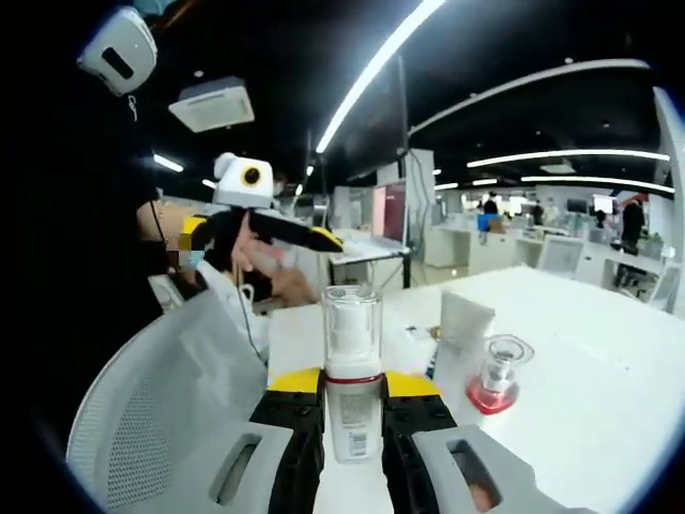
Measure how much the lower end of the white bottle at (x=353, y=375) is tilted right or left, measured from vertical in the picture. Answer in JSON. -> {"direction": "right", "degrees": 4}
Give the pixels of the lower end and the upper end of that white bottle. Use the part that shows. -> (x=359, y=462) and (x=348, y=285)
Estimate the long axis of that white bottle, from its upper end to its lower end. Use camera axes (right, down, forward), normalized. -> [0.05, 1.00, -0.01]
